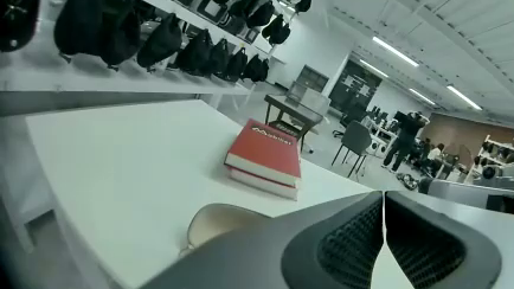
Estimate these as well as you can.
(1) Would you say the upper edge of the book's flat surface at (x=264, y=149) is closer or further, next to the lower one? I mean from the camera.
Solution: further
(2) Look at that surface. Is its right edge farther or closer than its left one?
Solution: farther
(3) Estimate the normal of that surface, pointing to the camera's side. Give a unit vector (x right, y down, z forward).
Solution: (0.36, -0.82, -0.45)
